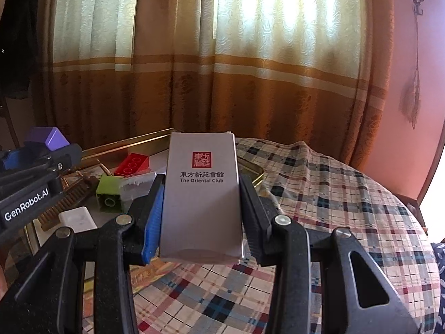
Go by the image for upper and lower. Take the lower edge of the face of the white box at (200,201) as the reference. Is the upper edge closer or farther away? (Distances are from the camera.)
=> Farther away
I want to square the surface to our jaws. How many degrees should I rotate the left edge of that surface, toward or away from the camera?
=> Turn it toward the camera by 1°
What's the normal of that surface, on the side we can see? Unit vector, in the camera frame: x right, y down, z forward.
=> [0.06, -0.48, -0.87]
